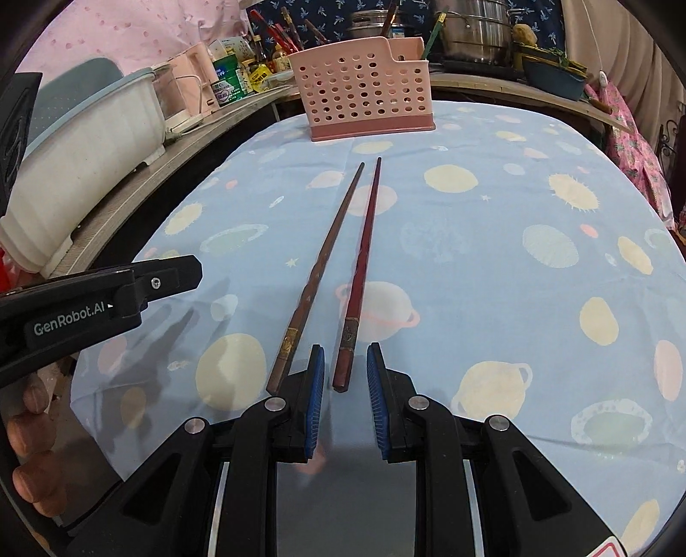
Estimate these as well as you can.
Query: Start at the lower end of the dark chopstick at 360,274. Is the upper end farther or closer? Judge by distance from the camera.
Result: Farther.
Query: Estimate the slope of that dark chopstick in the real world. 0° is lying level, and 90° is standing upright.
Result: 0 degrees.
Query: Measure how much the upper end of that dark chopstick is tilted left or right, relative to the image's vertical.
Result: 10 degrees right.
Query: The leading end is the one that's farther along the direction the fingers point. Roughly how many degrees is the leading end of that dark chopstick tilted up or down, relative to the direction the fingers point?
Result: 38 degrees up.
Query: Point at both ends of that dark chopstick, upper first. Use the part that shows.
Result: 379,157 and 338,392
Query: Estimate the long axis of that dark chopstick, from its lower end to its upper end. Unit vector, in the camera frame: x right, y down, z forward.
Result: [0.17, -0.77, 0.62]
